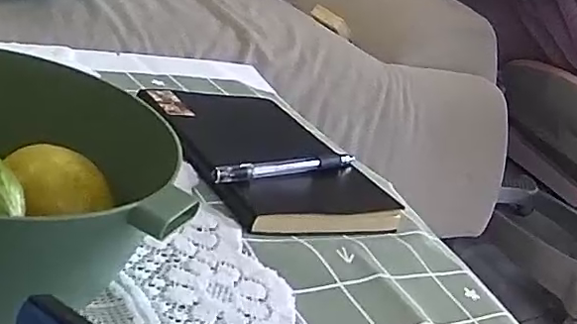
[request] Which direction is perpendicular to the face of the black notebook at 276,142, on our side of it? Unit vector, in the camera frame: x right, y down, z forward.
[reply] [0.30, -0.89, -0.35]
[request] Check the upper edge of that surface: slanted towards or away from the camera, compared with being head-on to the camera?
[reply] away from the camera
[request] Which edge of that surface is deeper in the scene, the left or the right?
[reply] the right edge
